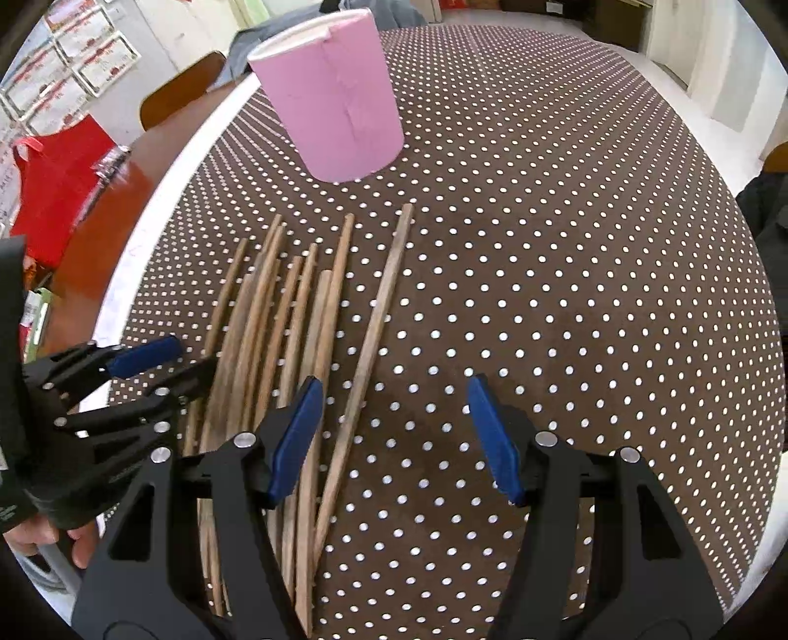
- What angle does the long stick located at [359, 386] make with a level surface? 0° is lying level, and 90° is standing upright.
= 1°
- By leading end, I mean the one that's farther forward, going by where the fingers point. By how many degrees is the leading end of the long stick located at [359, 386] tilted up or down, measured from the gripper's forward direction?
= up by 52°
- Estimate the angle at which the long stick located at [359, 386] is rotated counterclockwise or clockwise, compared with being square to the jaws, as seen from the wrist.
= clockwise by 17°
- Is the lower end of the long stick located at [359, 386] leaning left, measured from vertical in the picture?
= yes
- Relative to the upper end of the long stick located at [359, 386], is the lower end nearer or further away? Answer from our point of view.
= nearer
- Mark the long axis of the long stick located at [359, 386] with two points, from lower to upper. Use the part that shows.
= [312, 565] and [410, 204]
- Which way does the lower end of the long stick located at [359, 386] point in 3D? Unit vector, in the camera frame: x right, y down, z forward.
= [-0.24, 0.91, -0.33]
